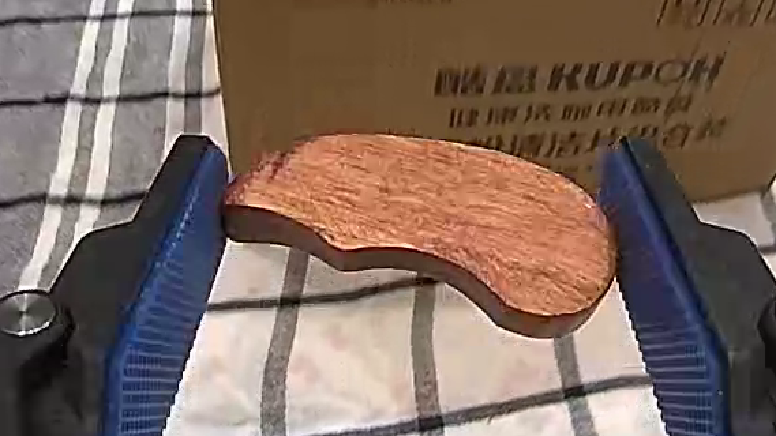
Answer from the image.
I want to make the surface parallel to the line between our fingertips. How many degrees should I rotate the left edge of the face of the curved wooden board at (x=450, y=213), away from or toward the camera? Turn it toward the camera by 1 degree
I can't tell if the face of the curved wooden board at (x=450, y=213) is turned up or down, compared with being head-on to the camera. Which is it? Up
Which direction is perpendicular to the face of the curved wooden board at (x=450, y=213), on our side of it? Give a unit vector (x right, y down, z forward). [-0.02, -0.36, -0.93]
